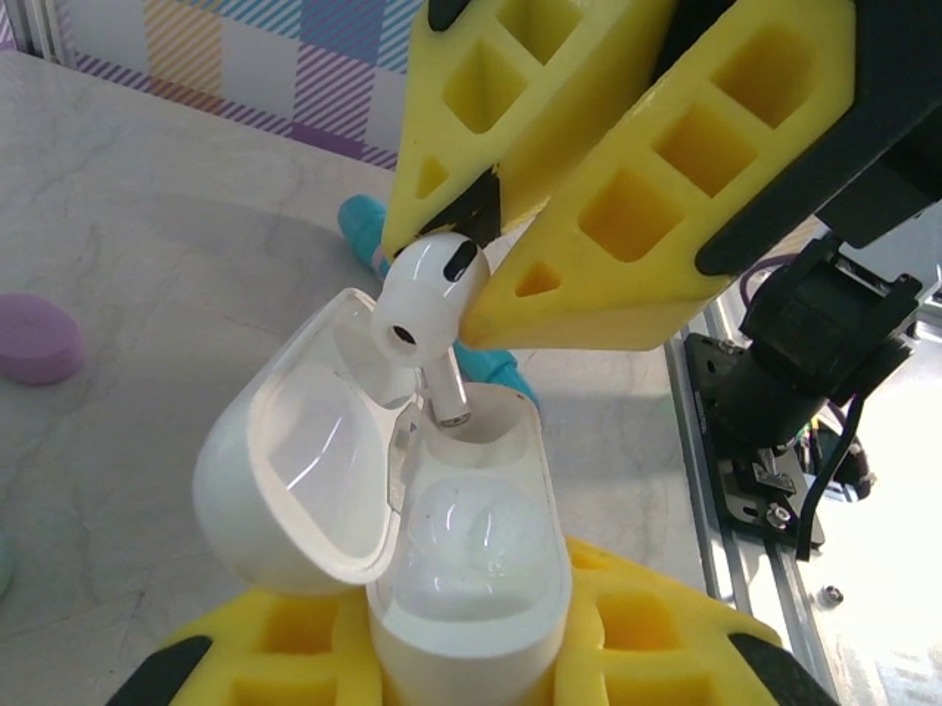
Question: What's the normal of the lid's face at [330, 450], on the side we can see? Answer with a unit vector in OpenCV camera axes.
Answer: [0.79, -0.55, -0.26]

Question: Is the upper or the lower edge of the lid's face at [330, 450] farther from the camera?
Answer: Upper

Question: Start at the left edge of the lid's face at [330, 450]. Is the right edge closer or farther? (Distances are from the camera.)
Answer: Farther

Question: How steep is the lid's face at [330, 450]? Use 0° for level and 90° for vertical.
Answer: 39°

